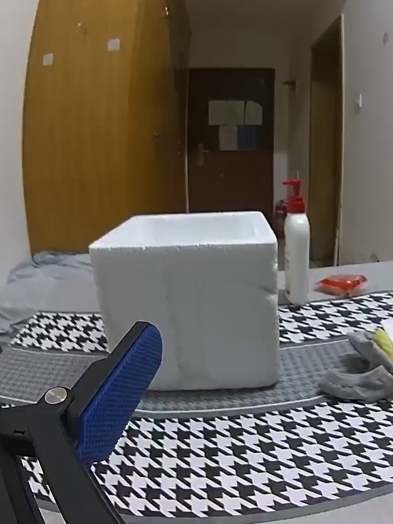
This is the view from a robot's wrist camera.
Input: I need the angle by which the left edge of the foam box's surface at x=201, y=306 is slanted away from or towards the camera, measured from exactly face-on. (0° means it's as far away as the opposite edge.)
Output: away by 4°
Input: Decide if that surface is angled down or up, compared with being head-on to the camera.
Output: down
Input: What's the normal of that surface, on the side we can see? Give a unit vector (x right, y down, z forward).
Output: [-0.08, 0.30, -0.95]
